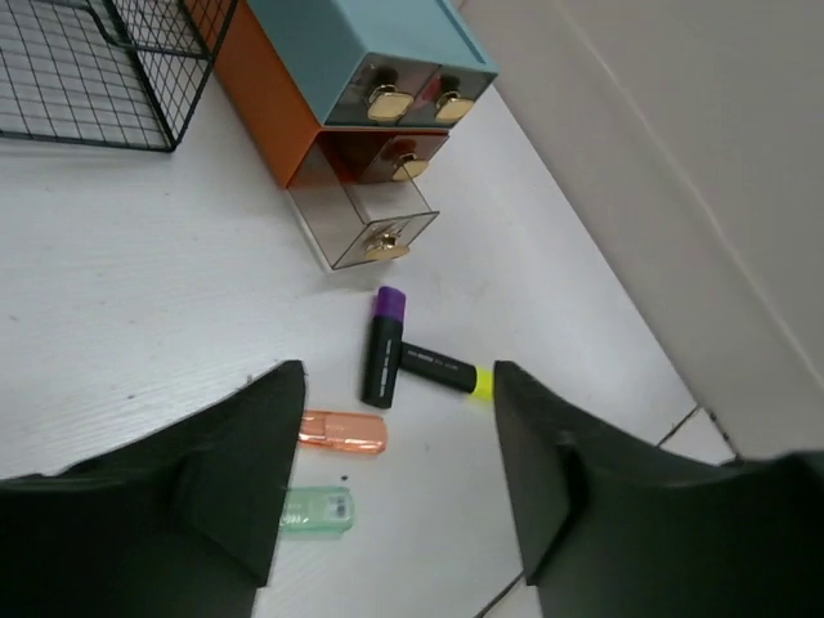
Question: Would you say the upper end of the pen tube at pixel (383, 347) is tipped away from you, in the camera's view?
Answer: yes

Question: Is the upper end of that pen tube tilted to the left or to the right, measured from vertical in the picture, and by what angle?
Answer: to the right by 9 degrees

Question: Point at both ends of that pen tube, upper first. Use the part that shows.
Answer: (393, 287) and (374, 407)

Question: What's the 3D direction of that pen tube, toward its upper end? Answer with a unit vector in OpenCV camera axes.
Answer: (0.11, -0.82, 0.57)

